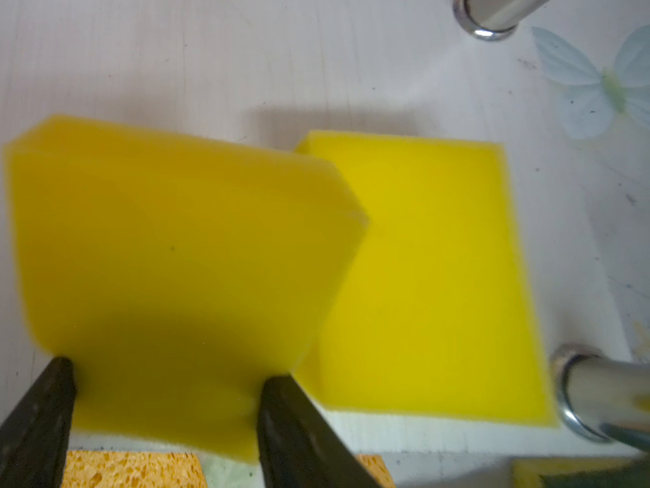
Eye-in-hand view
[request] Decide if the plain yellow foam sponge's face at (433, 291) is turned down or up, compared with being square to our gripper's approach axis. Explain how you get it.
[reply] Normal (right, down, forward): [0.43, -0.10, -0.90]
Fingers: [-0.38, -0.58, 0.72]
Result: up
